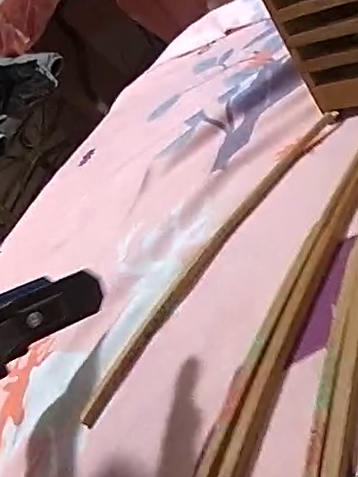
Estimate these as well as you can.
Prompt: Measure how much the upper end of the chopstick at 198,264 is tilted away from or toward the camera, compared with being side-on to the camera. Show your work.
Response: Ends: upper 332,115; lower 83,424
Axis, lower to upper (right, down, forward): x=0.67, y=-0.74, z=0.12
Result: 7 deg away

